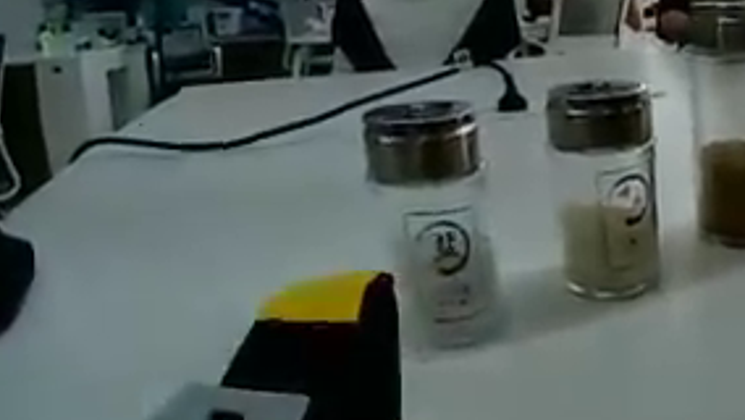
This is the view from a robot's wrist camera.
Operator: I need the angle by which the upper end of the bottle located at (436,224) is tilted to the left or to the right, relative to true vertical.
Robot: 0 deg
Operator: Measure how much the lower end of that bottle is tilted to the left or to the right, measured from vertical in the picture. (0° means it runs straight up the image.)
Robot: 9 deg right
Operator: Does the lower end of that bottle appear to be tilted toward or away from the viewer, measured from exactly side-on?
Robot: away
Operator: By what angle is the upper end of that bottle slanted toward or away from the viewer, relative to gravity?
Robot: 3 deg away
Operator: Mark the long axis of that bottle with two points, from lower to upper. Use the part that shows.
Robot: (461,345) and (421,102)
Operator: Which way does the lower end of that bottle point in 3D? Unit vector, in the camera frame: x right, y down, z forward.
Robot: [0.14, 0.95, 0.28]
